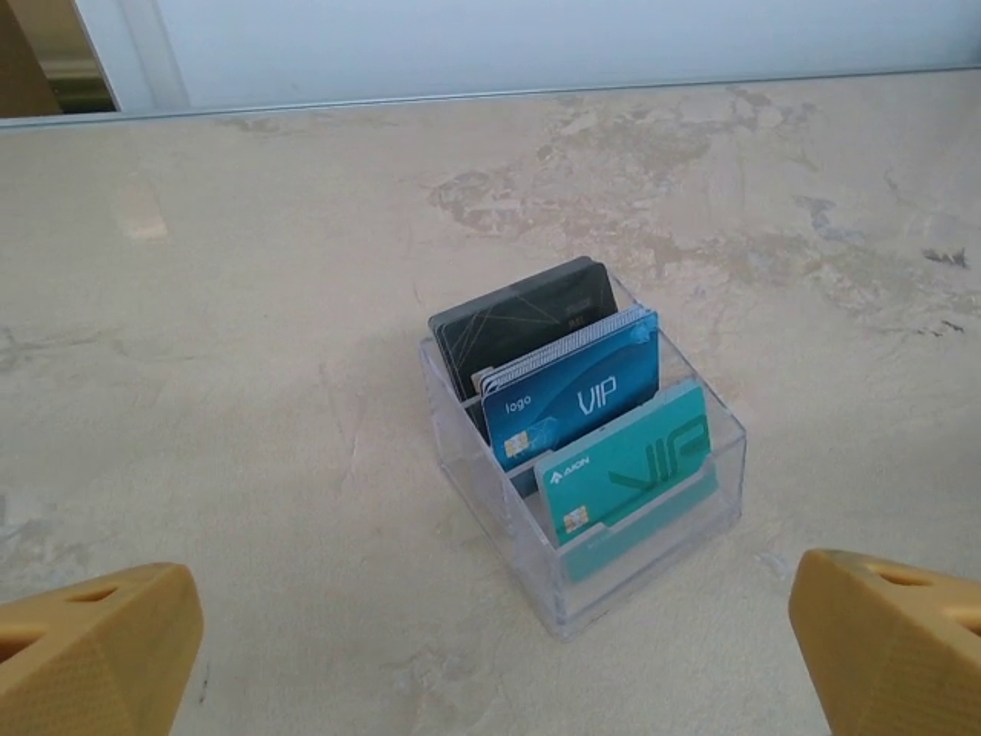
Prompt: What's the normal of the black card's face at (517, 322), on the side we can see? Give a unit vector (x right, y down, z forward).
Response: [0.43, 0.07, -0.90]

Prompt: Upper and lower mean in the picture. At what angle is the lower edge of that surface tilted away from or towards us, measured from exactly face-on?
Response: 0°

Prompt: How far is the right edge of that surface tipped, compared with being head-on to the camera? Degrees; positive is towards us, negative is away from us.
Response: -28

